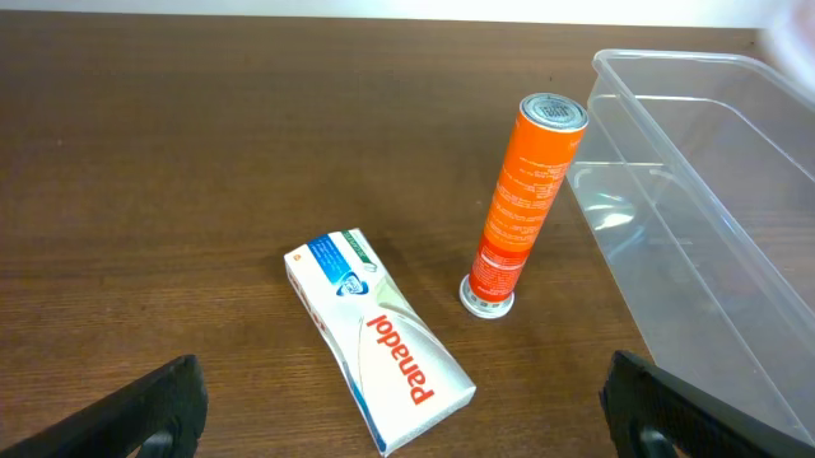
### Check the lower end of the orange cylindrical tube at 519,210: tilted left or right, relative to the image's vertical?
left

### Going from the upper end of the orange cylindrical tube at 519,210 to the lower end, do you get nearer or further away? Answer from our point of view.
further away

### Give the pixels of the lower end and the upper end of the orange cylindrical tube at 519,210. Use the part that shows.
478,315 and 563,96

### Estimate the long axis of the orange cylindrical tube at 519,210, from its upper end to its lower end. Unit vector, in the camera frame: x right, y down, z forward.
[-0.07, 0.66, 0.75]

